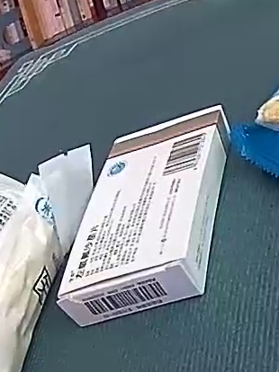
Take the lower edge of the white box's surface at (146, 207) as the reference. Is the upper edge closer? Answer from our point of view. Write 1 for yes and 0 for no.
0
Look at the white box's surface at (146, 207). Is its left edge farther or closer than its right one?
farther
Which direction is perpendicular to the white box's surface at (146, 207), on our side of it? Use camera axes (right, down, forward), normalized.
x=-0.45, y=-0.75, z=-0.49
